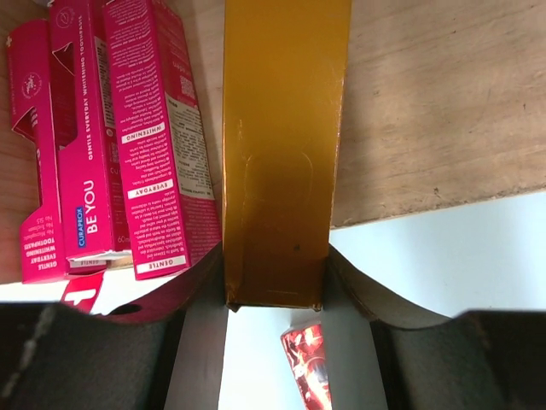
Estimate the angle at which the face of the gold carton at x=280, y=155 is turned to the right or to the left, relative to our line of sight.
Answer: right by 2°
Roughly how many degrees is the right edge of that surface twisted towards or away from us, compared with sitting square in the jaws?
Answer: away by 2°
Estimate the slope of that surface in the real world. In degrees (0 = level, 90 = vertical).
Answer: 27°
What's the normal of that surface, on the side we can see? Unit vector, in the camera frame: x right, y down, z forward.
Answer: [0.02, 0.24, -0.97]
